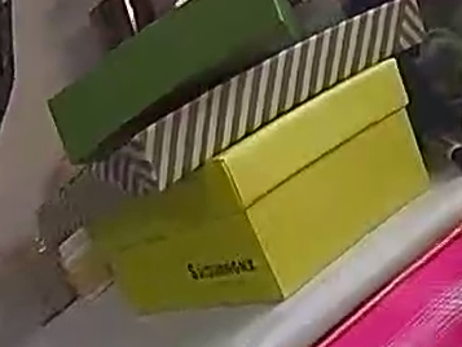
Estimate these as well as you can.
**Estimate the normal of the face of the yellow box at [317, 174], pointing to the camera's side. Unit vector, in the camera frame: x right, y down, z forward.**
x=0.47, y=-0.09, z=-0.88

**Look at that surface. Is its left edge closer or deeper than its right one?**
closer

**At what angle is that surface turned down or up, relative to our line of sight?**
5° up

